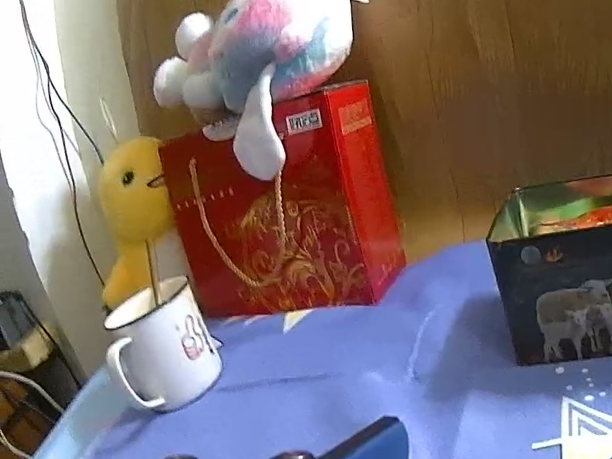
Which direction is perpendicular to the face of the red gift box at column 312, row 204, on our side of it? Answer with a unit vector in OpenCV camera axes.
x=-0.41, y=0.32, z=-0.85

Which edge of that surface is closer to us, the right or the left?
the right edge

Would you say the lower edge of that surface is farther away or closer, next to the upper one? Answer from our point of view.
farther away

